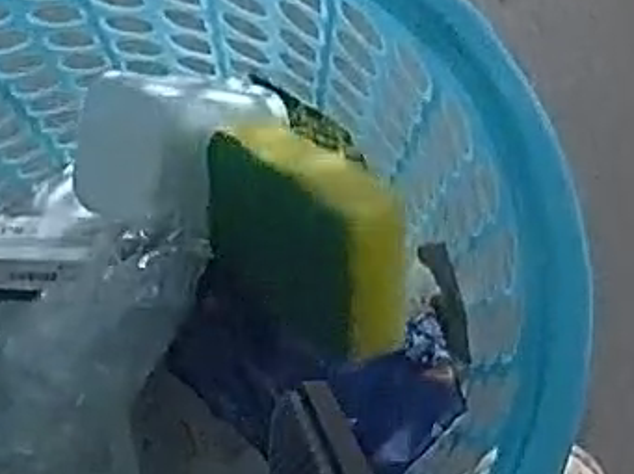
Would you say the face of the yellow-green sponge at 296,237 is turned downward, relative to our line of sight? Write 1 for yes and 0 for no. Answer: 1
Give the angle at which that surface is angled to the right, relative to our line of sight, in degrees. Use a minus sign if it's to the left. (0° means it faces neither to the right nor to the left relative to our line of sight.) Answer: -64
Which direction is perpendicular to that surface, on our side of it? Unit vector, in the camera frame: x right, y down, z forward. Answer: x=-0.88, y=0.18, z=-0.44
